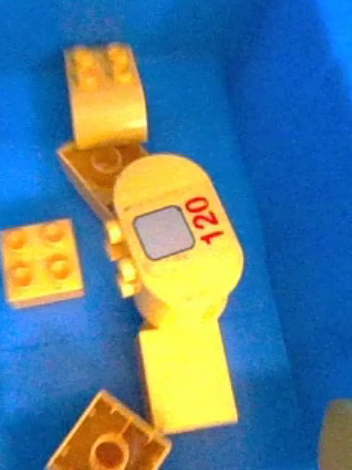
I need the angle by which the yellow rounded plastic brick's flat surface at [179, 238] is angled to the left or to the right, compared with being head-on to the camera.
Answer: 3° right
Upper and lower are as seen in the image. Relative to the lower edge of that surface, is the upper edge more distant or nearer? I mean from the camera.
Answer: more distant
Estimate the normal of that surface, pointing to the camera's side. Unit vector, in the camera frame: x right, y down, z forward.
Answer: [0.04, -0.36, -0.93]
